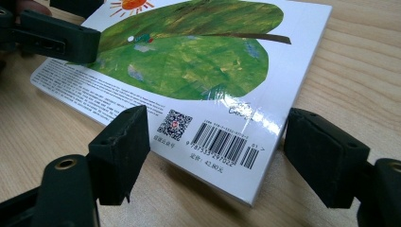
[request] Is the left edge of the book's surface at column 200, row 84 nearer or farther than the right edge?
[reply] farther
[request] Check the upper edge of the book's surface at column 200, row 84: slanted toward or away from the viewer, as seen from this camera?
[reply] away from the viewer
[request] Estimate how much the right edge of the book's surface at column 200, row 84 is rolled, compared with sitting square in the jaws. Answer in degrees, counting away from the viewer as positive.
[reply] -13
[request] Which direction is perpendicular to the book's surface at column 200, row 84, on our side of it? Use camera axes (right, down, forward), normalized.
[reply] (-0.22, -0.45, -0.86)
